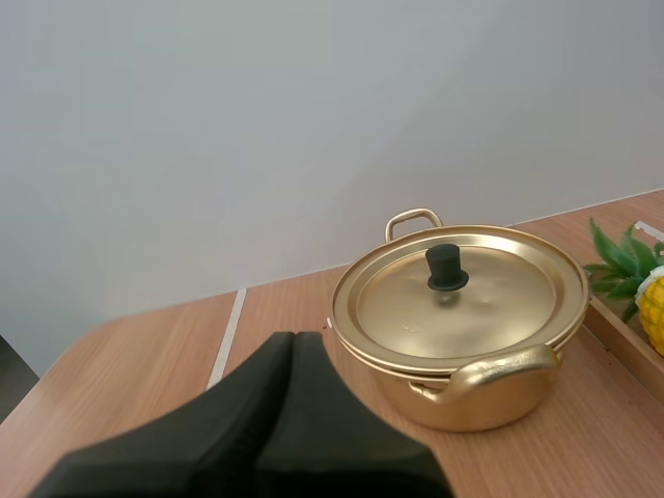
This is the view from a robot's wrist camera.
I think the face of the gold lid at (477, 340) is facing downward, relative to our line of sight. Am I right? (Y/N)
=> N
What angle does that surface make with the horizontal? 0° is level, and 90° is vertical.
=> 1 degree
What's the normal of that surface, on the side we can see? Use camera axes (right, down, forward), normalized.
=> [-0.26, -0.87, -0.41]
